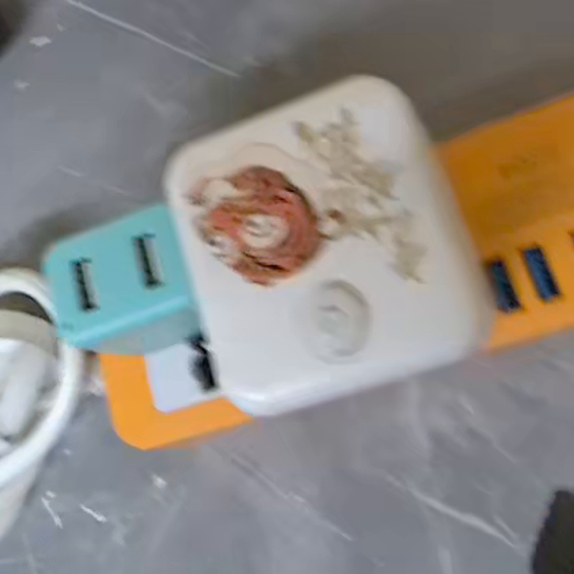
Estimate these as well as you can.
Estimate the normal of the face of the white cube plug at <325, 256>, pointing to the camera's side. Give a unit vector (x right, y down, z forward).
[-0.18, -0.07, -0.98]
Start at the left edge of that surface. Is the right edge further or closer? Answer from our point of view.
closer
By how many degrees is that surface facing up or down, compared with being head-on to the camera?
6° up
